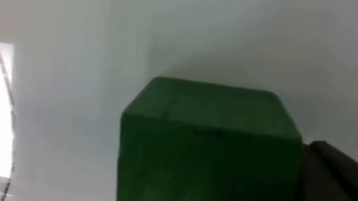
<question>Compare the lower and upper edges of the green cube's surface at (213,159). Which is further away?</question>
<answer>The lower edge</answer>
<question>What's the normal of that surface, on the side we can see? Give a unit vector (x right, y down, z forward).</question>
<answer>(-0.13, 0.24, -0.96)</answer>
